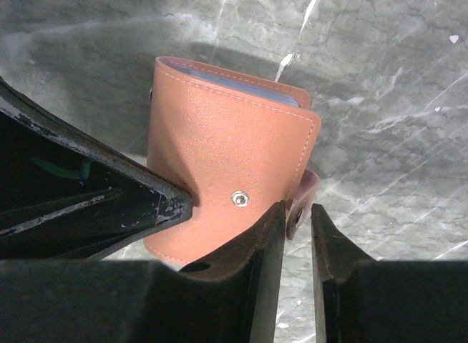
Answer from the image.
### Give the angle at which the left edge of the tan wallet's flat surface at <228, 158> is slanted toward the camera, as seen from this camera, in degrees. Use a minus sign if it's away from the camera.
-15

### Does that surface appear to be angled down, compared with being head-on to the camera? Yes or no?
yes

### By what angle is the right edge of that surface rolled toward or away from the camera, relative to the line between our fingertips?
0°

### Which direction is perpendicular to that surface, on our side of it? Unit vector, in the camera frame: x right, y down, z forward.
[-0.22, 0.45, -0.87]

